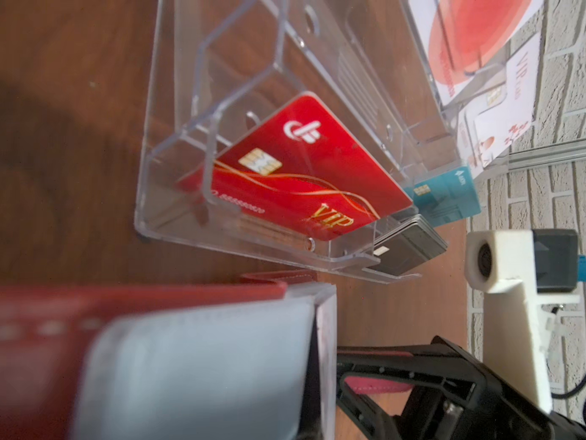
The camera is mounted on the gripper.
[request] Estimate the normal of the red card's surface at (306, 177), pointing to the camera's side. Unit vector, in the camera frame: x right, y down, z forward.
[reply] [0.13, 0.90, -0.42]
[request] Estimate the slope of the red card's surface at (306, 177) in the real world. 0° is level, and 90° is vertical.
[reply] 74°.
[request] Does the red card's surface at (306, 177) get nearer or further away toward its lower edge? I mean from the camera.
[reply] Further away.
